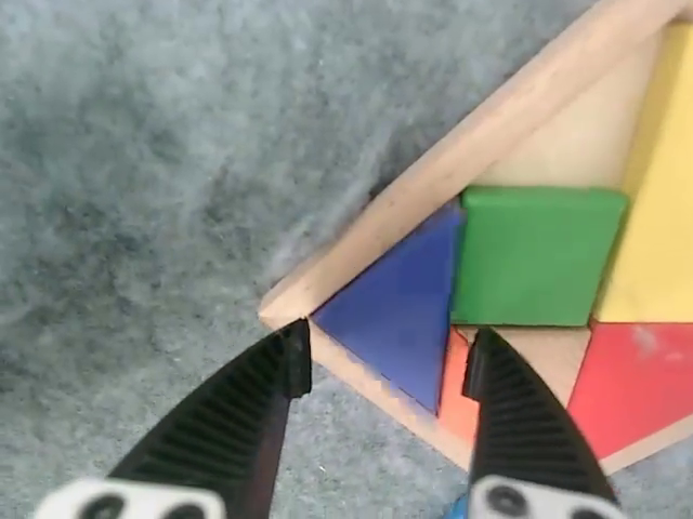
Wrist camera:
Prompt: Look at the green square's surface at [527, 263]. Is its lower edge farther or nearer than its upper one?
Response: farther

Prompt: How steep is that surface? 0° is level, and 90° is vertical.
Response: 2 degrees

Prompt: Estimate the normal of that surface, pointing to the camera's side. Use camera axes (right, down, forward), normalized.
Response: (-0.06, 0.49, -0.87)

